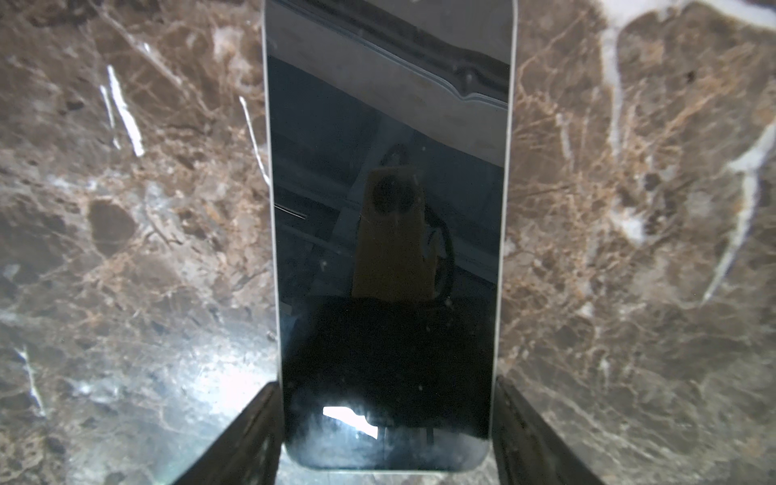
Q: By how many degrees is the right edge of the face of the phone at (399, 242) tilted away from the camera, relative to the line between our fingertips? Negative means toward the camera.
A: 1
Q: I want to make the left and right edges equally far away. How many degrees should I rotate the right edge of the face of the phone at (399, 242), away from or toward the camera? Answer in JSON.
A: {"turn": "toward", "degrees": 4}
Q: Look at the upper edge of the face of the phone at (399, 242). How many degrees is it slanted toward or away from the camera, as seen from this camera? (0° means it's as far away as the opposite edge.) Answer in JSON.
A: {"direction": "toward", "degrees": 6}
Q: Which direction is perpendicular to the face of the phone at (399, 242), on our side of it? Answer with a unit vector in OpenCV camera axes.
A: (0.02, 0.10, -0.99)
